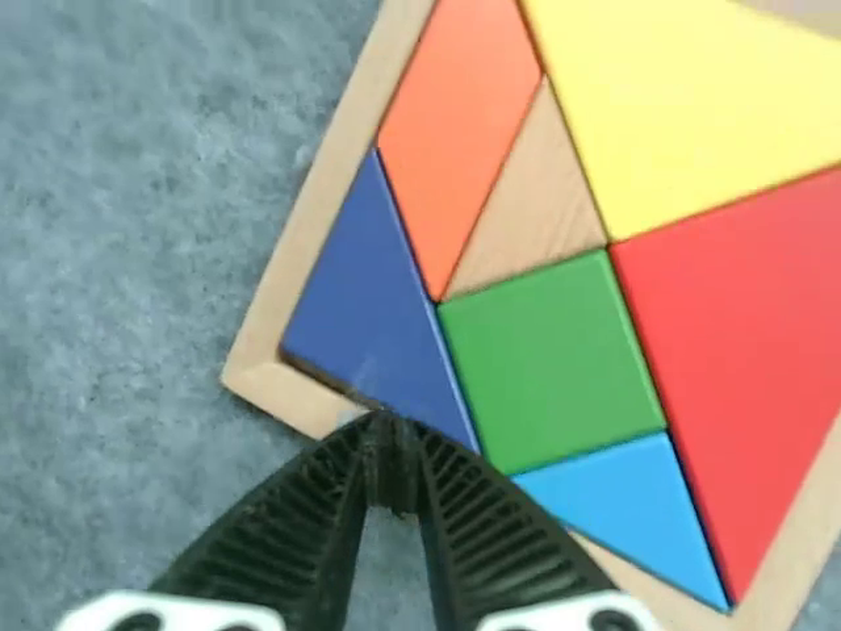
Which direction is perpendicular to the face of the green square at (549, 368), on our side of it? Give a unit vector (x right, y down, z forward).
(-0.20, -0.01, -0.98)
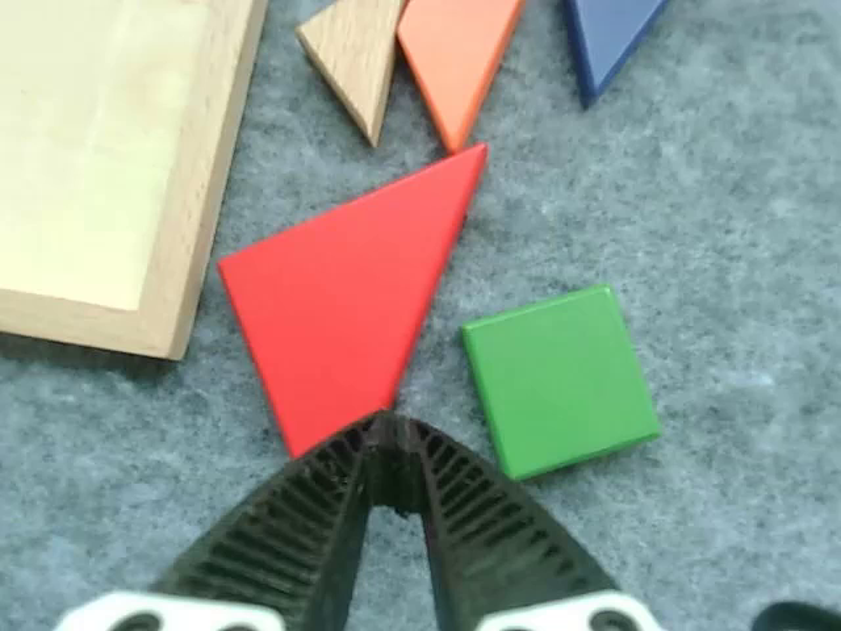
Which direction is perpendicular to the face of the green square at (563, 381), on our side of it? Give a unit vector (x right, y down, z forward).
(-0.04, -0.17, -0.98)
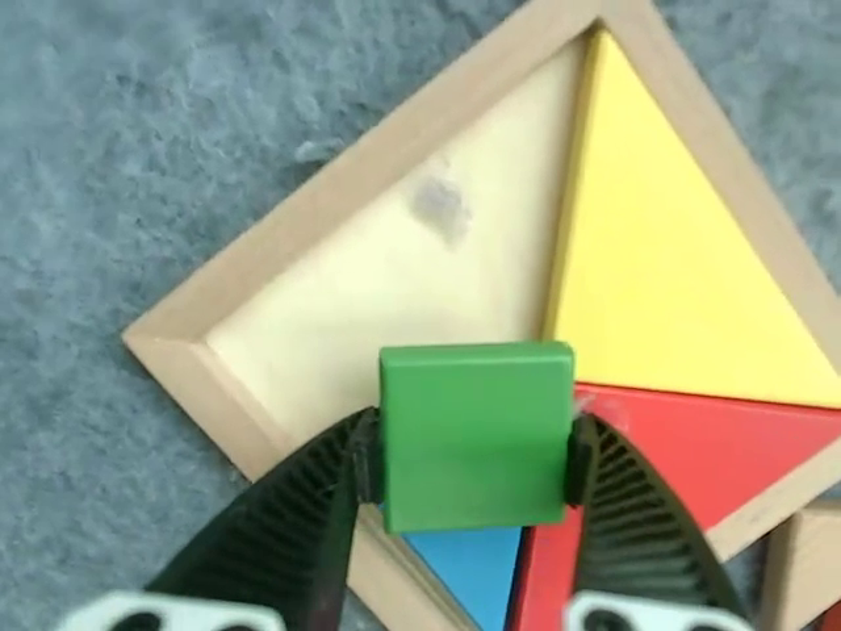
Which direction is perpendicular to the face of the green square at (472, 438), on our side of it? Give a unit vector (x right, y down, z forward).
(-0.01, 0.23, -0.97)
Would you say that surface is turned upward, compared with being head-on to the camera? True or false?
False.
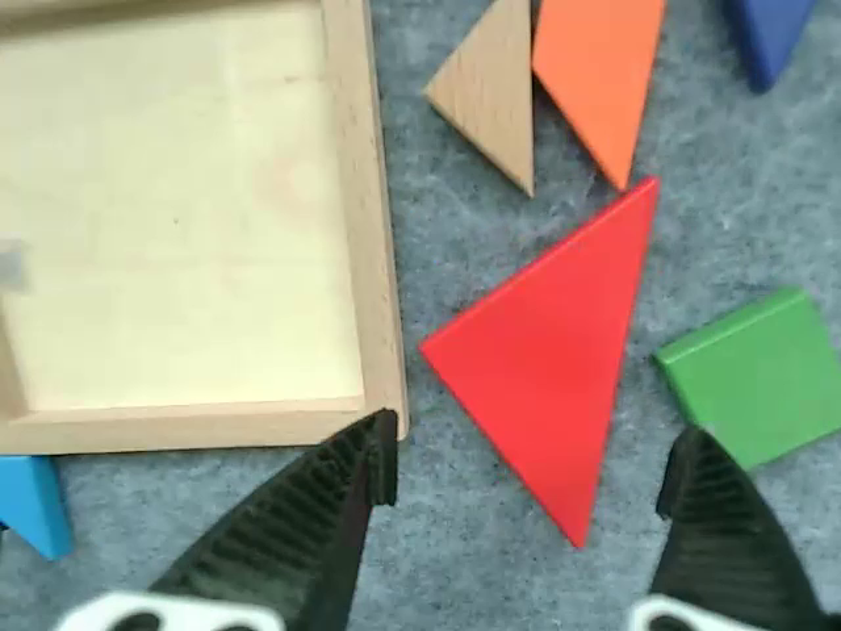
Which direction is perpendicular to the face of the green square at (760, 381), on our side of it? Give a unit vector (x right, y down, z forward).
(-0.16, 0.20, -0.97)
